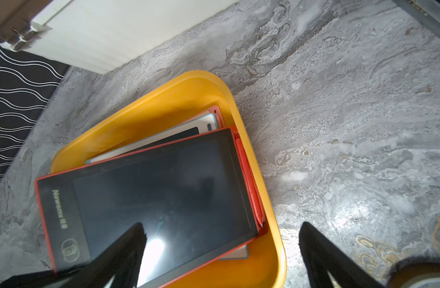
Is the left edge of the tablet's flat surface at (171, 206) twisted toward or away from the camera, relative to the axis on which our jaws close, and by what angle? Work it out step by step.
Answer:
Normal (right, down, forward): (-0.01, -0.08, -1.00)
Line between the fingertips: (1.00, 0.01, -0.03)
Result: 1 degree toward
